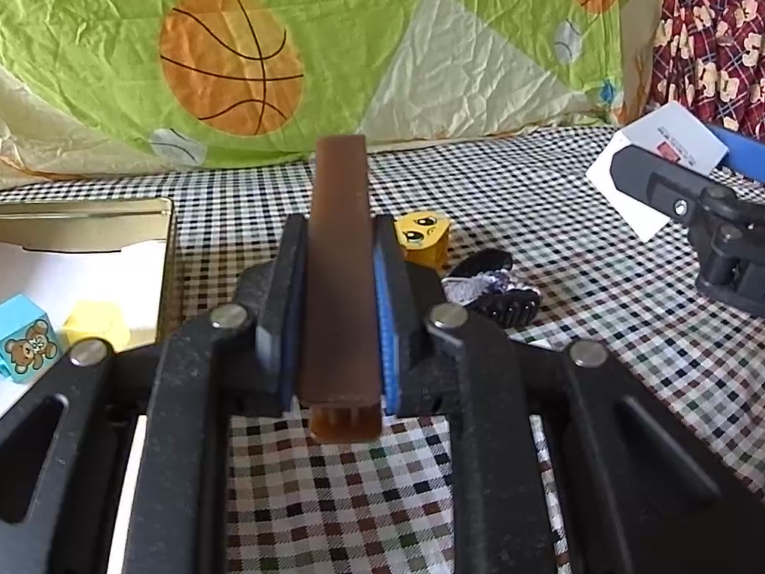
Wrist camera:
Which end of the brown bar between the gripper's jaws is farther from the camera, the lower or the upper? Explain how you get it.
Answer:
Ends: lower (338, 441); upper (342, 136)
Axis, upper to lower (right, down, forward): (0.06, 0.82, -0.57)
Result: The upper end.
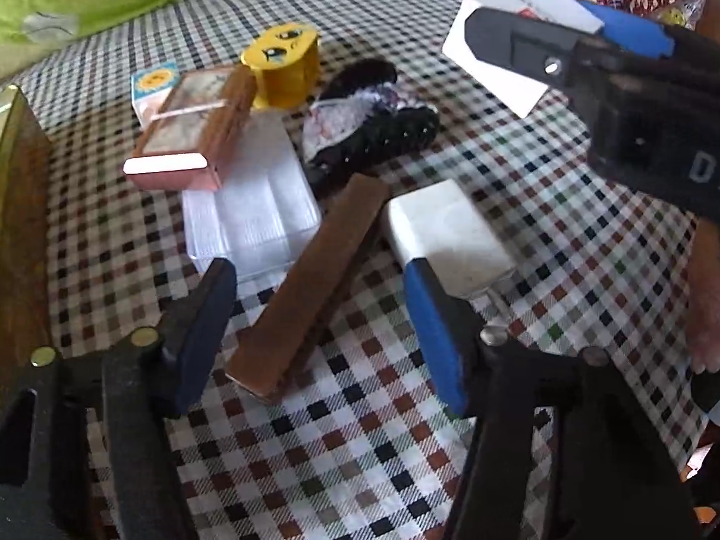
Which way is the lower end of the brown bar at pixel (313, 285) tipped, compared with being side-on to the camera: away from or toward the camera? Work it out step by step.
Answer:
Ends: lower (248, 391); upper (375, 177)
Axis, upper to lower (right, down, forward): (-0.40, 0.80, -0.45)
Result: Toward the camera.
